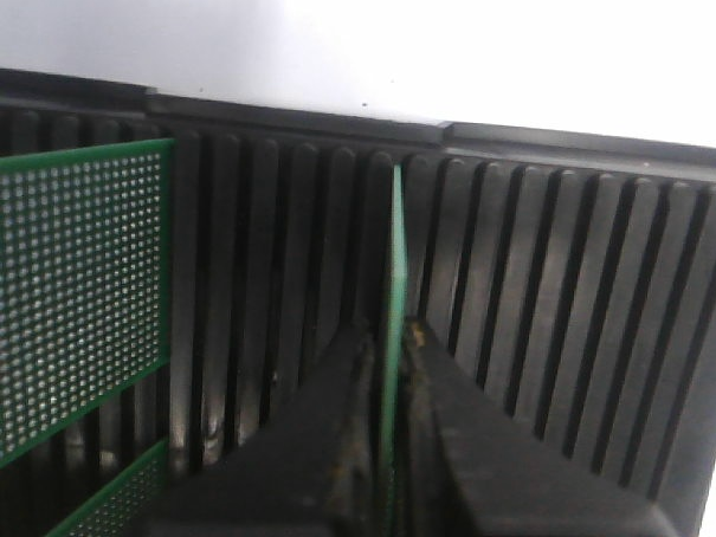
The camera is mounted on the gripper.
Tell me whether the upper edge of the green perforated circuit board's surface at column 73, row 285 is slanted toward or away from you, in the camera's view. toward
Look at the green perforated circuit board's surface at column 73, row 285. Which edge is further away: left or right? right
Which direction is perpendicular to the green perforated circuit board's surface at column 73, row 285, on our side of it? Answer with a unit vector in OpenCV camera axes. [0.92, 0.20, -0.34]
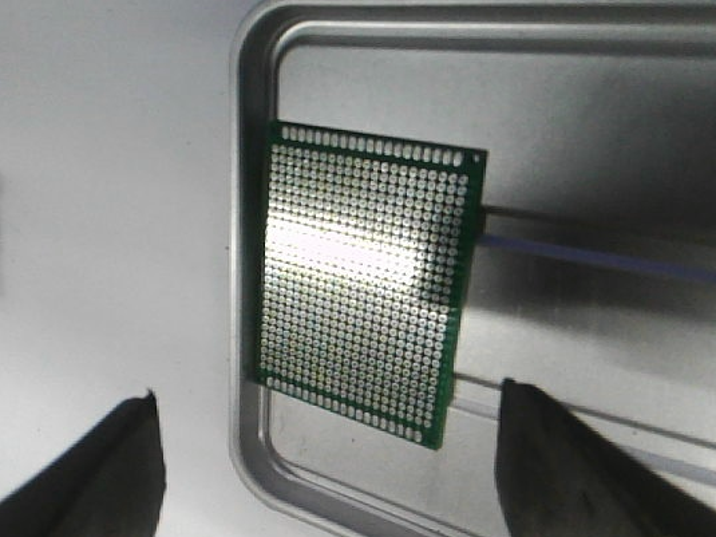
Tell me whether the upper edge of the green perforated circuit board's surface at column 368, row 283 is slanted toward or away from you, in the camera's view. toward
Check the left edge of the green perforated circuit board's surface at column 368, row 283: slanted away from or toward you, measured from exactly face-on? away
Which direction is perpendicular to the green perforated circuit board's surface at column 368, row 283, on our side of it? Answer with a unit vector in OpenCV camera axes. [-0.45, 0.25, -0.86]
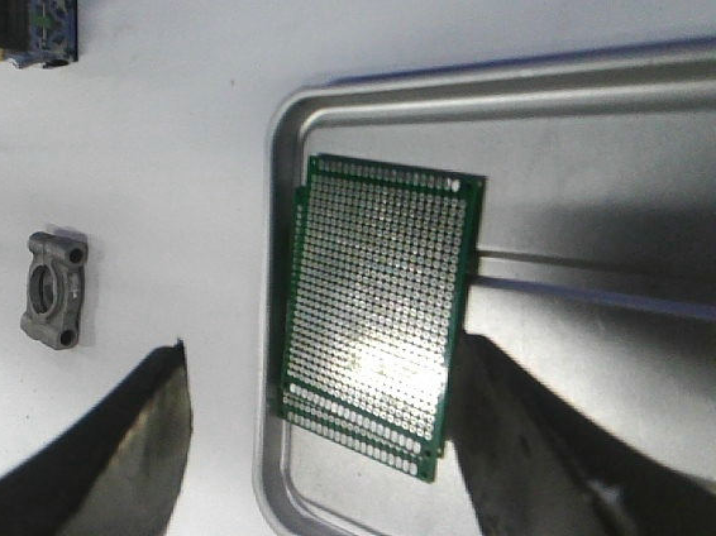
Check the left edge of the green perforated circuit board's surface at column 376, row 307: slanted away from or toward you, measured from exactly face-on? away
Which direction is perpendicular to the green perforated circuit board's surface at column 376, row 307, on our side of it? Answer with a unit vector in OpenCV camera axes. [-0.58, 0.07, -0.81]
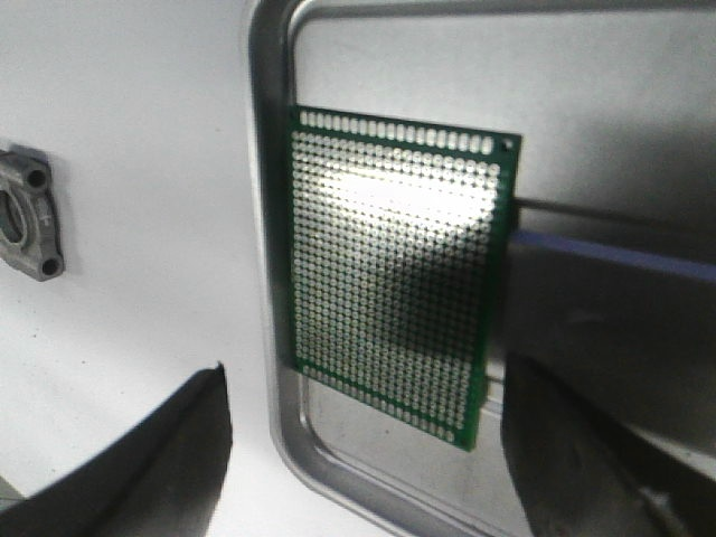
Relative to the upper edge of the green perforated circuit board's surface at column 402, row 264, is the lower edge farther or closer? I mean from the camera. farther
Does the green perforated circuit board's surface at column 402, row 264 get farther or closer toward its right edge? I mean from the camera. closer
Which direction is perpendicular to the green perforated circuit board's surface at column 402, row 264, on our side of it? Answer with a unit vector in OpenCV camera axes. [-0.57, 0.34, -0.75]
